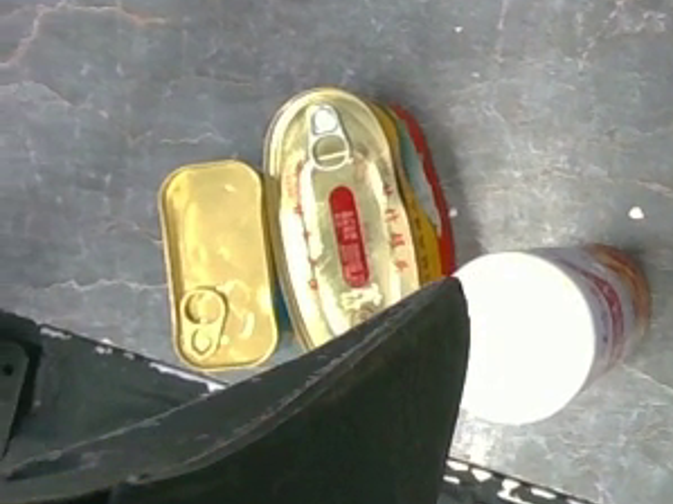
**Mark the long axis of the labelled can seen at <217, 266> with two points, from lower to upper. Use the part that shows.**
<230, 369> and <204, 162>

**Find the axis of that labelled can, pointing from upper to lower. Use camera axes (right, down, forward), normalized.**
[0.12, 0.99, -0.03]

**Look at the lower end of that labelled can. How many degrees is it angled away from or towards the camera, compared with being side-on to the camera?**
Towards the camera by 2 degrees

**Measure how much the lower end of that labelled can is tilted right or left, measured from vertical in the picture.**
Right by 7 degrees

